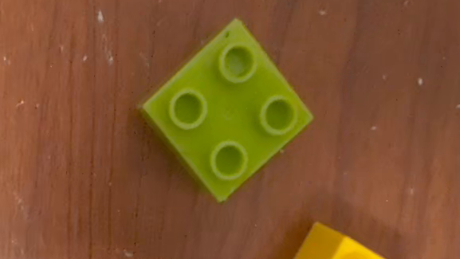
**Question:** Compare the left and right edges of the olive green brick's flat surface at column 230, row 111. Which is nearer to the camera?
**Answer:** the left edge

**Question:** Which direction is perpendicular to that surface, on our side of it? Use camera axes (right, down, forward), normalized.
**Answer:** (0.27, 0.04, -0.96)

